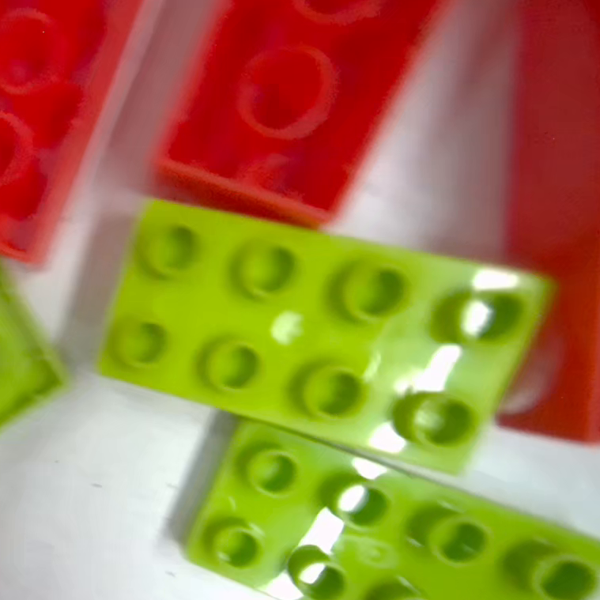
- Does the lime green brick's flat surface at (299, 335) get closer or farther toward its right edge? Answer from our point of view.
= farther
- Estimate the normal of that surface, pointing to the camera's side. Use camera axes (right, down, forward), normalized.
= x=0.26, y=-0.04, z=-0.97
